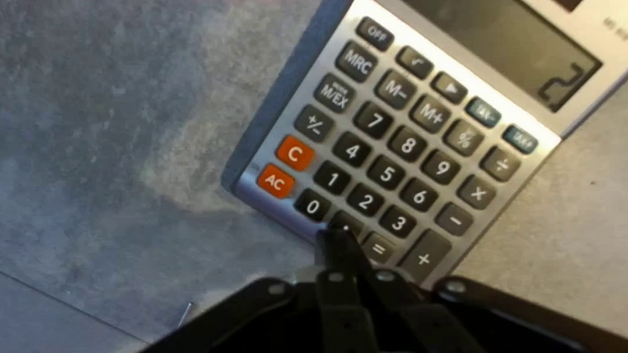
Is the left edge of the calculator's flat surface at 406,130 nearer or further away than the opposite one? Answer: Nearer.
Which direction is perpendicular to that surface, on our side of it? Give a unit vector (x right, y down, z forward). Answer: x=0.09, y=0.18, z=-0.98
